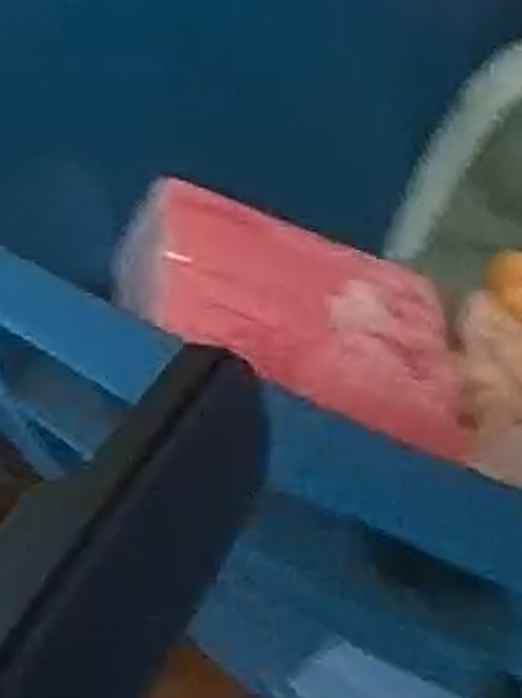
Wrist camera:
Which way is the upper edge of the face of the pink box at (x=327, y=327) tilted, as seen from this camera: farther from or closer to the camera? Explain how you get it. Normal (right, down, forward): (0.45, -0.51, -0.73)
Result: Farther.
